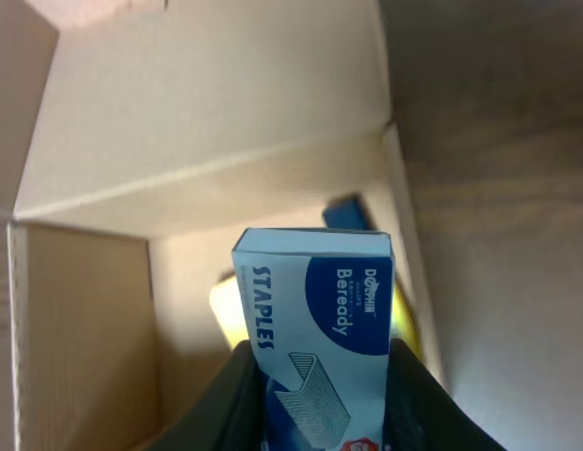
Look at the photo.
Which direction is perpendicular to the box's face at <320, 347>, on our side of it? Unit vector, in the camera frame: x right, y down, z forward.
[-0.10, 0.33, -0.94]
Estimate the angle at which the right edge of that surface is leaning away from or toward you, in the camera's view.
2° toward
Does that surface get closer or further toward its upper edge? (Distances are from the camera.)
Closer
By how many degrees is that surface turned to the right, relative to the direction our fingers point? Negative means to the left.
-2
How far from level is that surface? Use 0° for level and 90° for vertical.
30°
